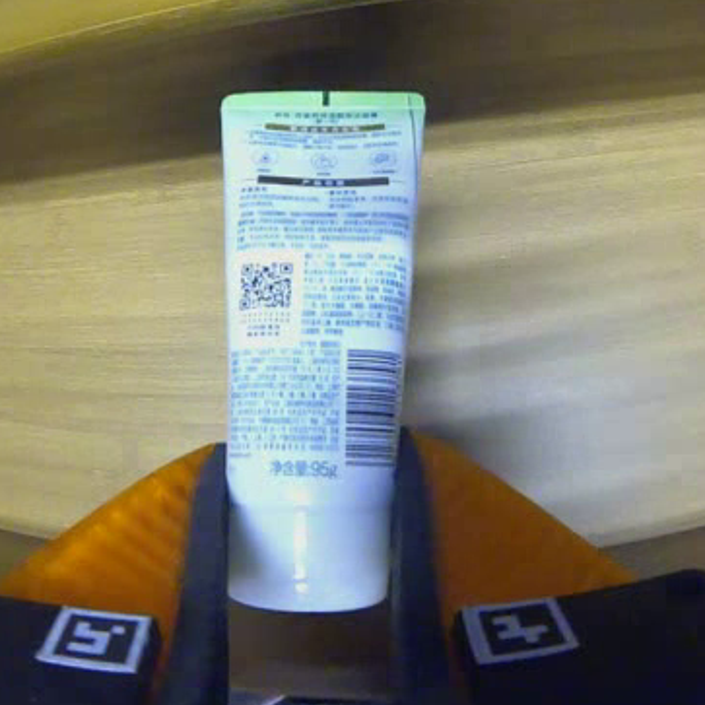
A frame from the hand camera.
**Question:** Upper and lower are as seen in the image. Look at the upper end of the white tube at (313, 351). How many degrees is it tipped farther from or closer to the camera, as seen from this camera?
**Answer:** Closer by 7°.

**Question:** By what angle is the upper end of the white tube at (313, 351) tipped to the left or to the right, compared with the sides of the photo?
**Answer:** Right by 3°.

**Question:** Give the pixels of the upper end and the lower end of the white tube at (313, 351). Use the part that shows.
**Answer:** (324, 90) and (299, 610)

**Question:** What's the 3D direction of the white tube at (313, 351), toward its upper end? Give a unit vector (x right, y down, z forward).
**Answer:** (0.04, -0.99, -0.09)

